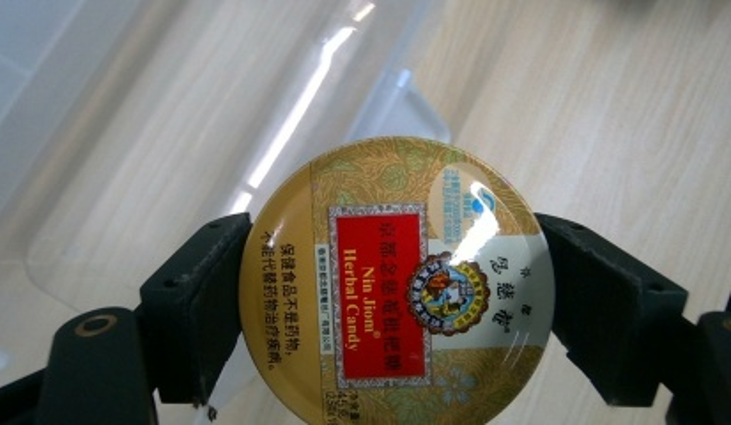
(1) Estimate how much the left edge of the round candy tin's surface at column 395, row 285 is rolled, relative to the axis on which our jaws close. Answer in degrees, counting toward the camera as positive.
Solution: -1
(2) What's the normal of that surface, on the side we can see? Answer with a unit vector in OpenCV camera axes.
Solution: [0.00, -0.01, -1.00]
